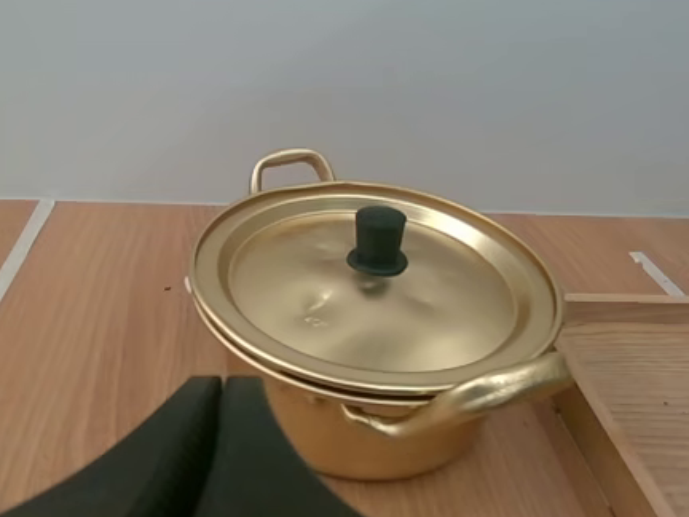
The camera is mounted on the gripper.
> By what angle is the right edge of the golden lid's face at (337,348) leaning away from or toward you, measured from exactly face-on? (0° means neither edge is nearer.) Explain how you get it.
Normal (right, down, forward): (0.10, -0.85, -0.52)
Result: Away by 9°.
